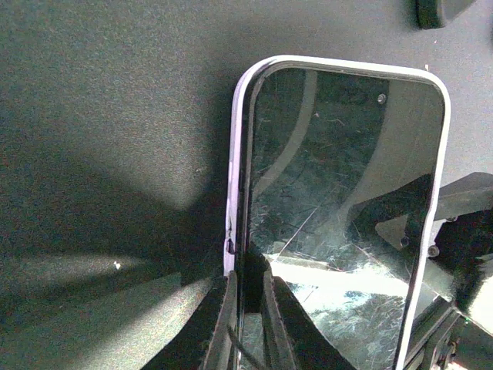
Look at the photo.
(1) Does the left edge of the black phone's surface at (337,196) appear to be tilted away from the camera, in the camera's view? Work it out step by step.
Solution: Normal (right, down, forward): [0.17, 0.17, -0.97]
Result: no
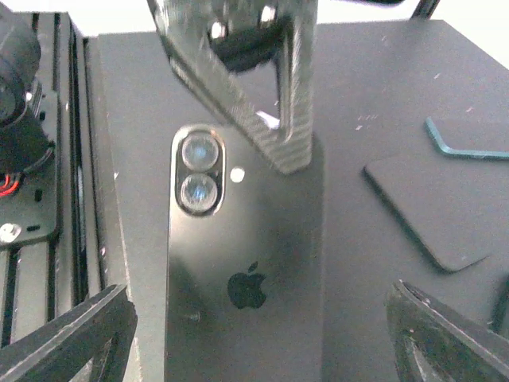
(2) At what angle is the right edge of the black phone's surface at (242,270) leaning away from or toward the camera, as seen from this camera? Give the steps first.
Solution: Normal (right, down, forward): [0.12, -0.02, -0.99]
Result: 5 degrees away
